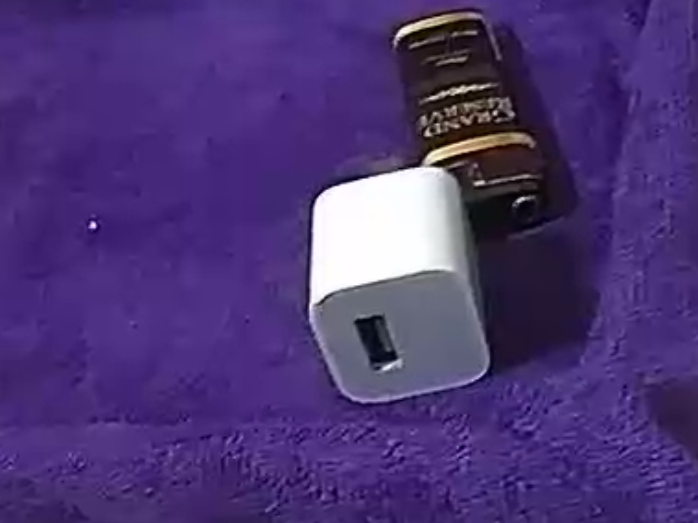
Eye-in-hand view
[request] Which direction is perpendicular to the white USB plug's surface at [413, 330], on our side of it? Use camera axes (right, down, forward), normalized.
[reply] (-0.01, 0.60, -0.80)
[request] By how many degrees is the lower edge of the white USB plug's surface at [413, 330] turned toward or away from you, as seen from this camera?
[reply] 40 deg away
